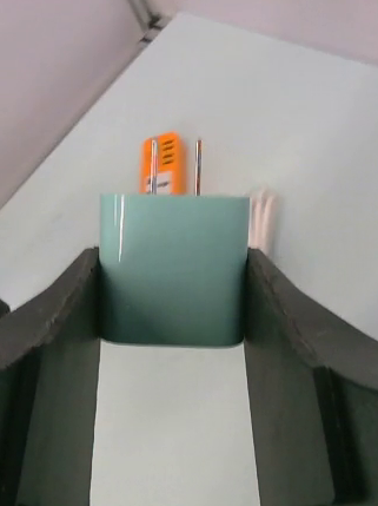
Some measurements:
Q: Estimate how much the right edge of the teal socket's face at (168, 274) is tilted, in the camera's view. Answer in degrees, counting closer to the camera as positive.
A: 0
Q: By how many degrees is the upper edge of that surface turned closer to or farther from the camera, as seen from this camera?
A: 0°
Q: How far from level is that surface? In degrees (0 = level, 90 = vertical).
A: 38°
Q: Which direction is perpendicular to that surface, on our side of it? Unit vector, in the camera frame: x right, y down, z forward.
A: x=0.04, y=-0.05, z=-1.00
